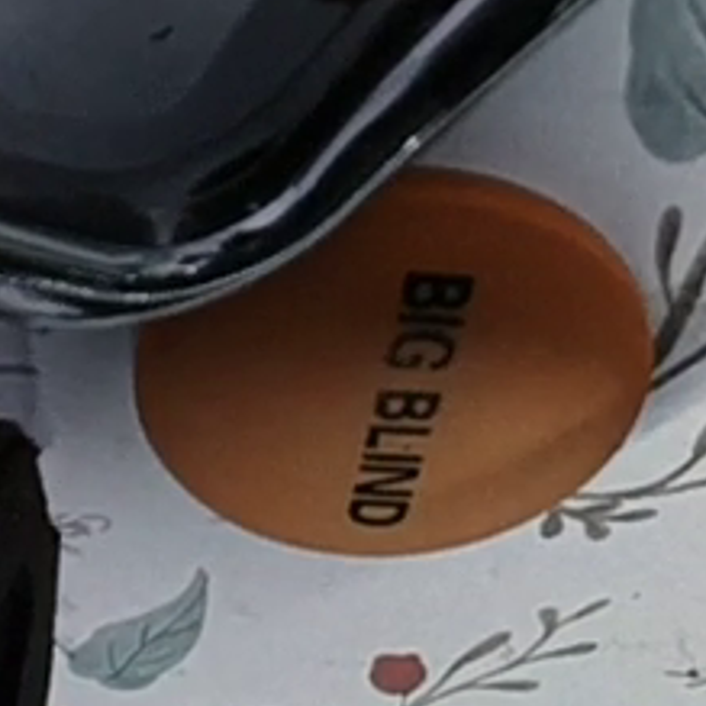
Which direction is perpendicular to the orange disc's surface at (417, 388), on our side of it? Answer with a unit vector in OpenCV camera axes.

x=0.05, y=0.68, z=-0.74

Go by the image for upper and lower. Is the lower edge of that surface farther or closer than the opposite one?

Farther.

